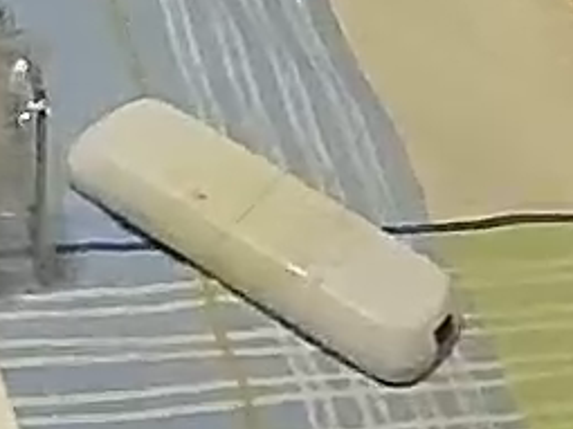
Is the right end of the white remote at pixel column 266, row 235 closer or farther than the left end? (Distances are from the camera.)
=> closer
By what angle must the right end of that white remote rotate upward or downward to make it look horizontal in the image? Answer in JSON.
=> {"turn": "up", "degrees": 32}
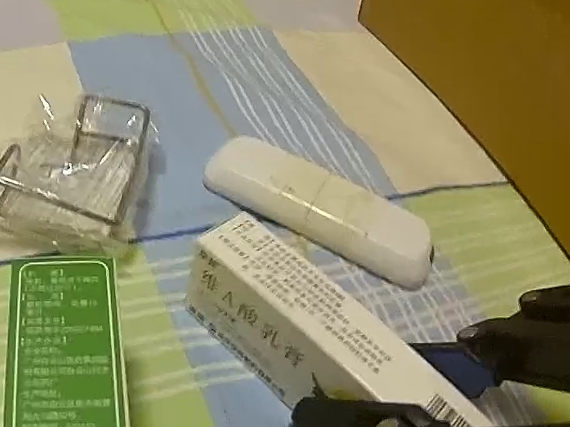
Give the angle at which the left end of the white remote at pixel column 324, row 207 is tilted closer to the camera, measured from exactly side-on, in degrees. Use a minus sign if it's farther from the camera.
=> -5
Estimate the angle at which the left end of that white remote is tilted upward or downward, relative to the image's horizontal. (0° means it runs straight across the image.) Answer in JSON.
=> {"direction": "up", "degrees": 27}
